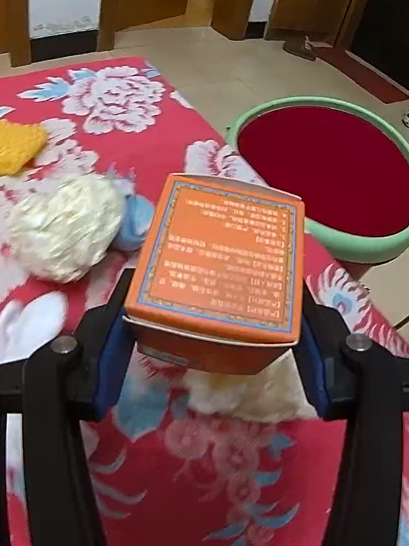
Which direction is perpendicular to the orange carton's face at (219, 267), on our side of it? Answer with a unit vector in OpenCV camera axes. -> (0.12, -0.44, -0.89)
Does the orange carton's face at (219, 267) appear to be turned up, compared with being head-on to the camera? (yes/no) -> Yes.
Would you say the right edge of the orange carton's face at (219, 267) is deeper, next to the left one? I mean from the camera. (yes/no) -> Yes.
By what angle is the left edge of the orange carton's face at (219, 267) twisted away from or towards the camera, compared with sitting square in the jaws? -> Towards the camera by 7°.
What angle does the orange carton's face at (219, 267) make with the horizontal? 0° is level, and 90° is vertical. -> 7°.
